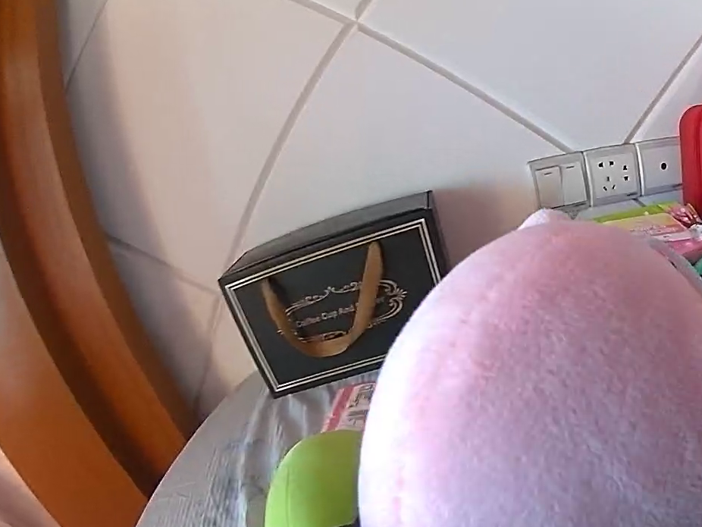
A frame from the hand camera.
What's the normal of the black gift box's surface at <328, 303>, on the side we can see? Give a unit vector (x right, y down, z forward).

[-0.15, 0.31, -0.94]

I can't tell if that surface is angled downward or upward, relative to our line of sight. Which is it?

Down

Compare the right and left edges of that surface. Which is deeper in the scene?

Left

